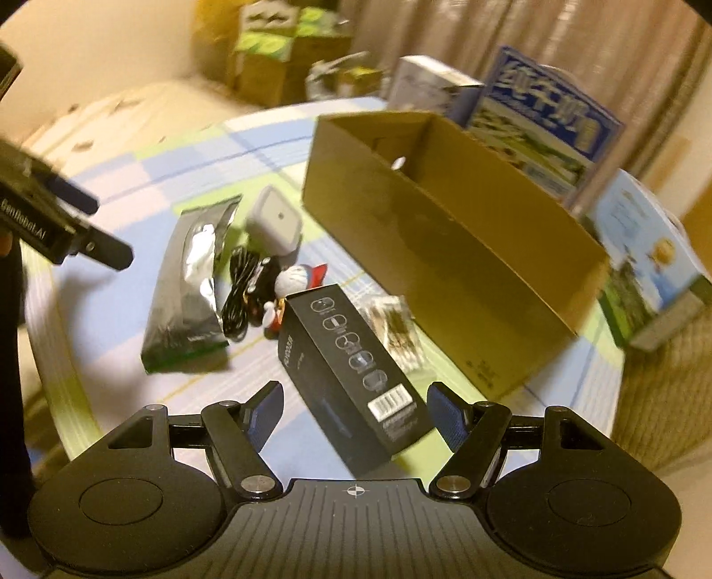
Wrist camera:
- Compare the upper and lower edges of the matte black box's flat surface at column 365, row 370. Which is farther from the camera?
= upper
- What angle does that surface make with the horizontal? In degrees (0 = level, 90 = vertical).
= 2 deg
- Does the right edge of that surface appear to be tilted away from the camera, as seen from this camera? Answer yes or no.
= yes
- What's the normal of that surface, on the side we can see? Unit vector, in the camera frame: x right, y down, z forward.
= (0.23, -0.62, -0.75)
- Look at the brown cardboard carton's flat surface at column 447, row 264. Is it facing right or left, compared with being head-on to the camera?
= left
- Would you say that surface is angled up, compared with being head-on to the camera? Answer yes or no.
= no
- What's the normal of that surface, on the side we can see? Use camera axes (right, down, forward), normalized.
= (-0.73, 0.40, -0.55)
